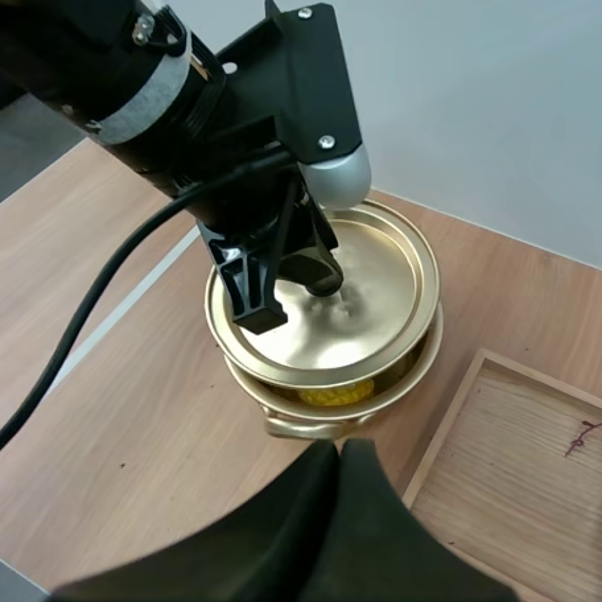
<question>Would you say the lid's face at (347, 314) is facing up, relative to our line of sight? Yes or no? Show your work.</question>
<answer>Normal (right, down, forward): x=-0.15, y=-0.60, z=-0.78
Result: Yes</answer>
